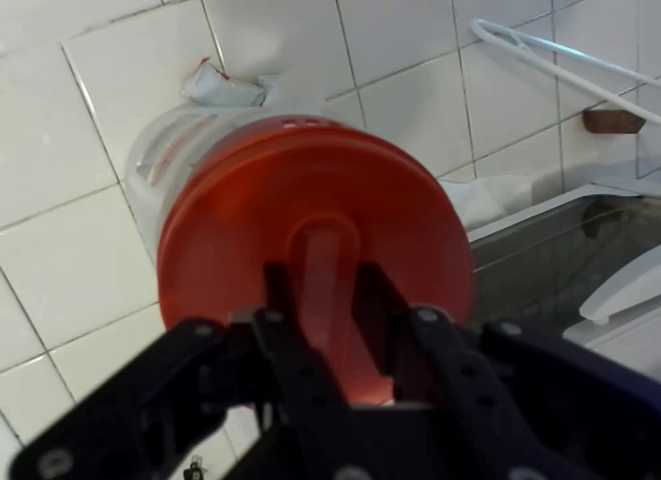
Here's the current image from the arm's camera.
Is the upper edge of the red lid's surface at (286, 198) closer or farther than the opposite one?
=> Closer
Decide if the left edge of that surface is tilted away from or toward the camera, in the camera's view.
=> Toward the camera
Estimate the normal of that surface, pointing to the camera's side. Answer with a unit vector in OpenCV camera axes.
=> (0.26, 0.30, -0.92)
